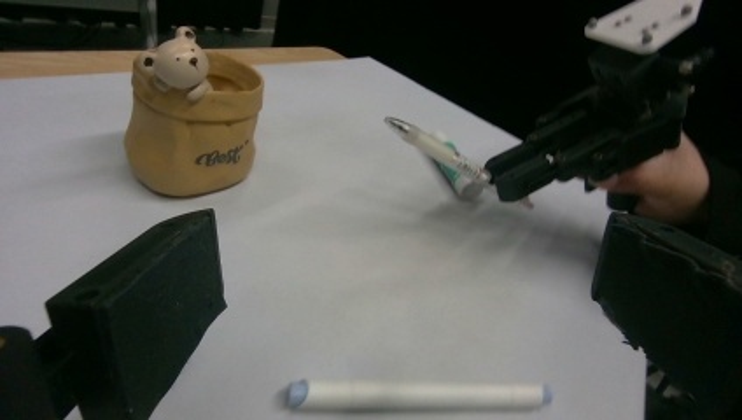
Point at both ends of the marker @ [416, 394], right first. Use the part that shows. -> [552, 398] and [289, 391]
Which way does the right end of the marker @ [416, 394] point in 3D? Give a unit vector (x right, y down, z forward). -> x=0.94, y=0.17, z=0.30
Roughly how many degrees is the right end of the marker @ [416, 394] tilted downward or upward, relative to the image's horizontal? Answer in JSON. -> {"direction": "down", "degrees": 1}
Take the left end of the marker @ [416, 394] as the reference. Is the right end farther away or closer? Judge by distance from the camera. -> farther away
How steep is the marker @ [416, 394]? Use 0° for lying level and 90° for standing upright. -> 1°
